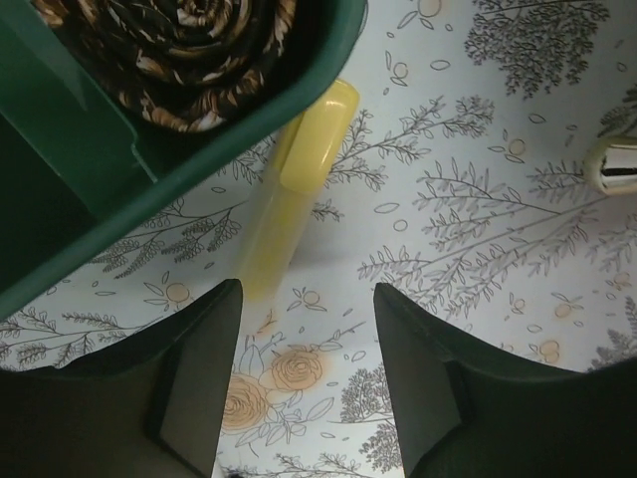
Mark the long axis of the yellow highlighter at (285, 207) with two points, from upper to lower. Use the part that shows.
(335, 78) and (237, 332)

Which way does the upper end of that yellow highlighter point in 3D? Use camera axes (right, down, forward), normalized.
(0.37, -0.85, -0.37)

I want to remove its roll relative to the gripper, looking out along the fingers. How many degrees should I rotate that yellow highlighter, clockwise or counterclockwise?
turn it counterclockwise by 23 degrees

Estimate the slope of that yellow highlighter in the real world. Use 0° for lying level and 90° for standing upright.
5 degrees

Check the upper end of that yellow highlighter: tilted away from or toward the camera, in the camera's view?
toward the camera

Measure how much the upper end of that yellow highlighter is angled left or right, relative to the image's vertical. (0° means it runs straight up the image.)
right by 21 degrees

